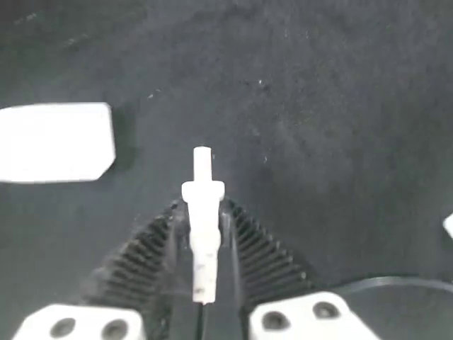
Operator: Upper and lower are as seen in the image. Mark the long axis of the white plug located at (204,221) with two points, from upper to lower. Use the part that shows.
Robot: (203,146) and (205,304)
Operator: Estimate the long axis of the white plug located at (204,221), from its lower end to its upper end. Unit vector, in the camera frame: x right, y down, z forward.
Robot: (-0.03, -0.97, 0.26)
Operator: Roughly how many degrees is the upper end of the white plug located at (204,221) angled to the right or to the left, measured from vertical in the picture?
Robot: Left by 1°
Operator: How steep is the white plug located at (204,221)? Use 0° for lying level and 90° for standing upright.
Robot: 33°
